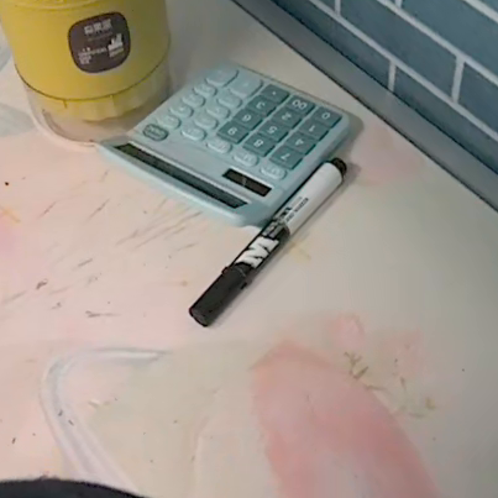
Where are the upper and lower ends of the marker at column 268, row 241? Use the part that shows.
column 343, row 161 and column 194, row 321
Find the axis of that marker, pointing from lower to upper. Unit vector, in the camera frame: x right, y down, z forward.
[0.65, -0.65, 0.38]
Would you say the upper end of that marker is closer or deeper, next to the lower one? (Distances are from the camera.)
deeper
